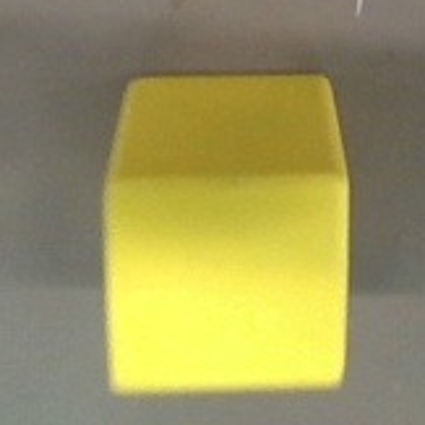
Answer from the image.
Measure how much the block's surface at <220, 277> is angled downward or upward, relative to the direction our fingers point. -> Down by 1 degree
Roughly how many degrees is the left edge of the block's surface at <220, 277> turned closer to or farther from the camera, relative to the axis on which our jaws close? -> Farther by 1 degree
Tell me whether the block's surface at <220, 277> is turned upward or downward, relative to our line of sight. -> Down
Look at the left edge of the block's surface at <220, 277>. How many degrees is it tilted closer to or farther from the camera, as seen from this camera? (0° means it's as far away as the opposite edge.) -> Farther by 3 degrees
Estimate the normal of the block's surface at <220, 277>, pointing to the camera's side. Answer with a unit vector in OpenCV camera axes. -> [-0.06, 0.50, -0.86]
